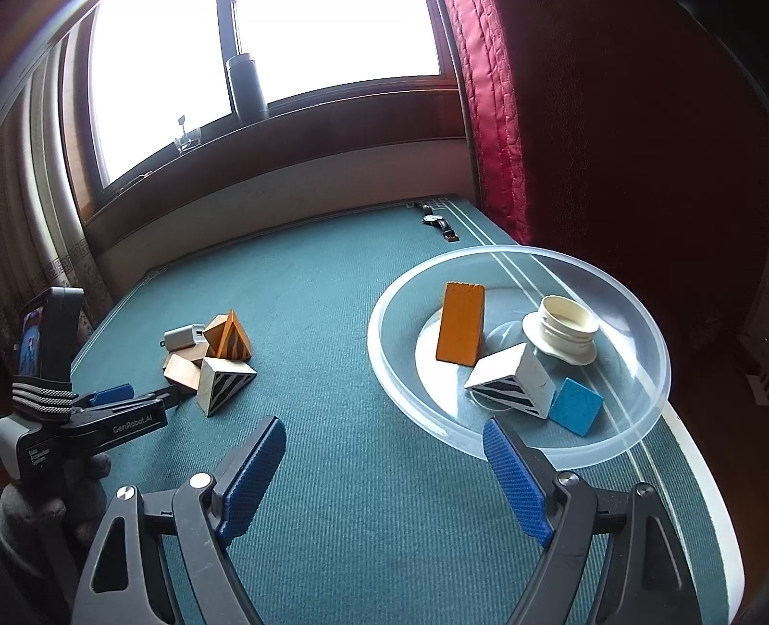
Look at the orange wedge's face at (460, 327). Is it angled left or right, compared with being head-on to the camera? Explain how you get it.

Normal (right, down, forward): (-0.40, -0.14, -0.91)
Result: left

